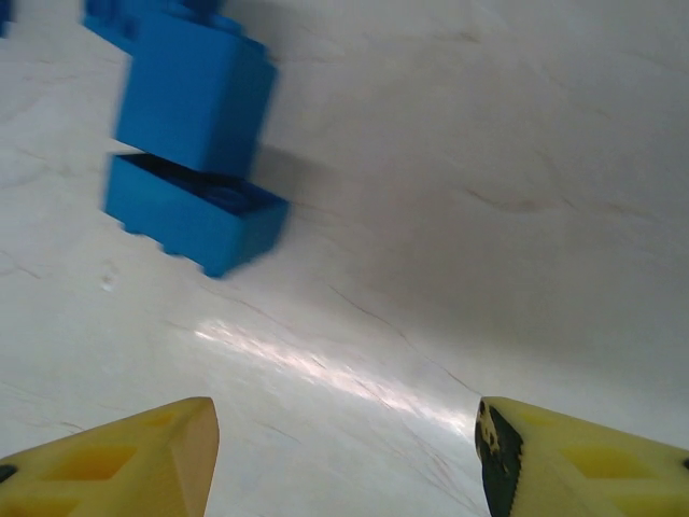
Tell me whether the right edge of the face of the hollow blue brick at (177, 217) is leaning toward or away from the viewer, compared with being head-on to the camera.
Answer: toward the viewer
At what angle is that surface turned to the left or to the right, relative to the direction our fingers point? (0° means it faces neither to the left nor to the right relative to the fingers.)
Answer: 16 deg to the left
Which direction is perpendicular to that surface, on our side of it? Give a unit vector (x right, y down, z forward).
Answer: [-0.26, 0.16, -0.95]
